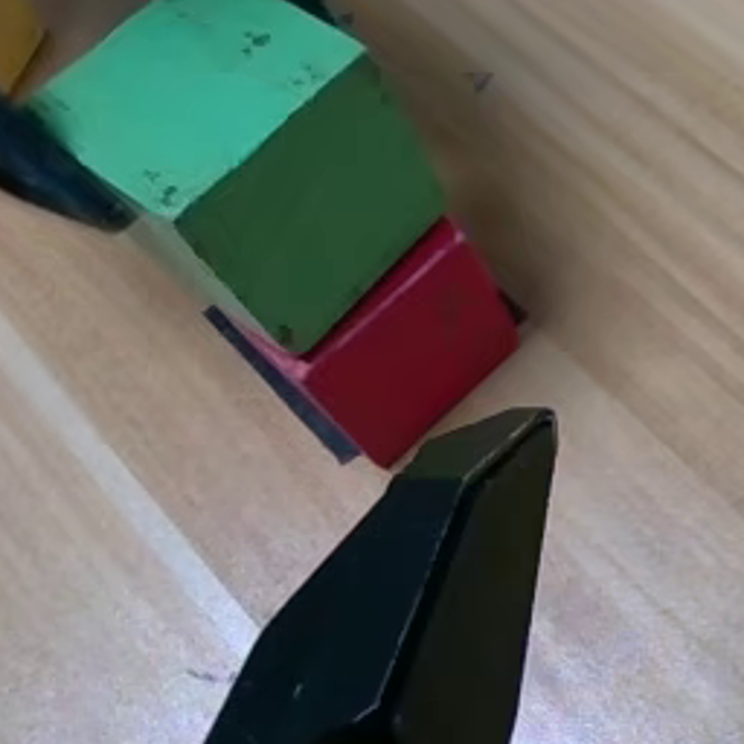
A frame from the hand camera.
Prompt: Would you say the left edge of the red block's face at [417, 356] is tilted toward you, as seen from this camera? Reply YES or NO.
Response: YES

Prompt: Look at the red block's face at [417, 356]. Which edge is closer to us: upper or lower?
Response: The upper edge

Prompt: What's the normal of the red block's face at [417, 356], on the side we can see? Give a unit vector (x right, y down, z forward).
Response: x=0.56, y=0.58, z=-0.59

